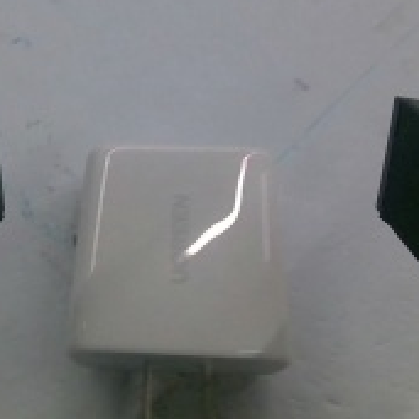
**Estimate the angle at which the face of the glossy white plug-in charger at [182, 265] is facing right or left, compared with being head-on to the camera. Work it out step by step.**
Normal (right, down, forward): (0.08, -0.37, -0.93)
Result: right by 2°

